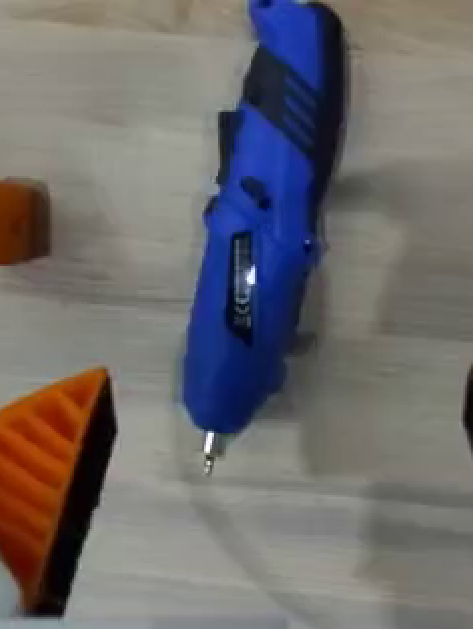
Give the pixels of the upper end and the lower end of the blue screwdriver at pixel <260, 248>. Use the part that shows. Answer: <317, 2> and <209, 474>
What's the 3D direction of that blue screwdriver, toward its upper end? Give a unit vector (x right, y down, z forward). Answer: [0.22, -0.97, -0.06]
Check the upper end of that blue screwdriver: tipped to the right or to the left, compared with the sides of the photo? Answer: To the right.
